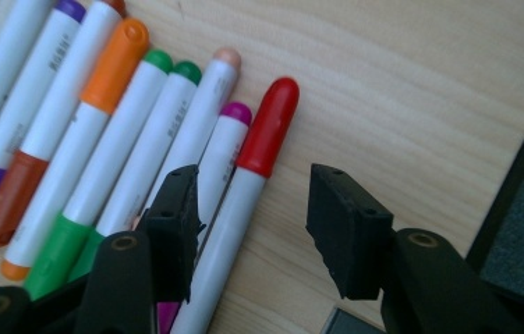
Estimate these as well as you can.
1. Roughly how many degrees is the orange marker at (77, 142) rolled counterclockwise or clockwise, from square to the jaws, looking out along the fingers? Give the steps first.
Ends: upper (138, 20); lower (11, 279)
Axis, lower to upper (right, down, forward): (0.40, -0.91, 0.11)
Fingers: (-0.11, -0.31, 0.95)
Result: Clockwise by 26°
